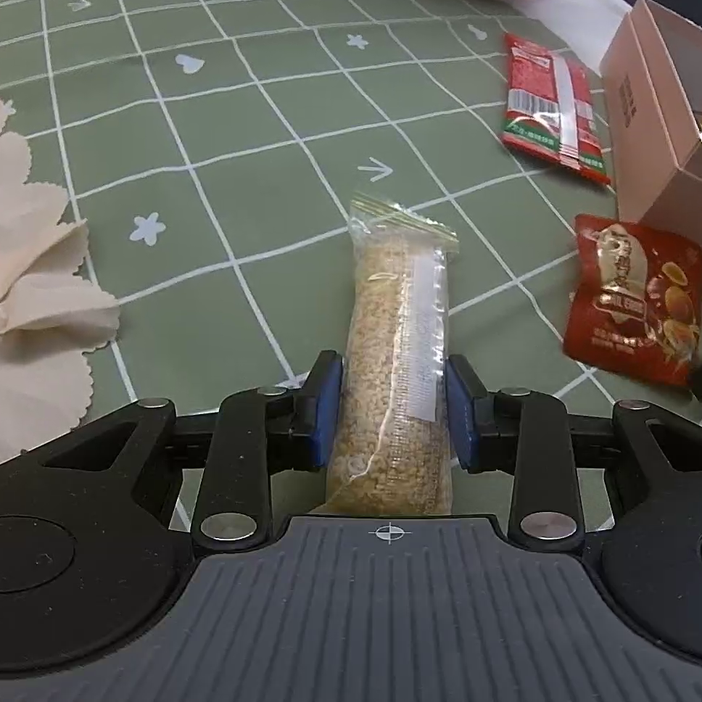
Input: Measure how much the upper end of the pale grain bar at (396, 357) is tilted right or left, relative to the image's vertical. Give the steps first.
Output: Ends: upper (406, 196); lower (385, 517)
Result: right by 4 degrees
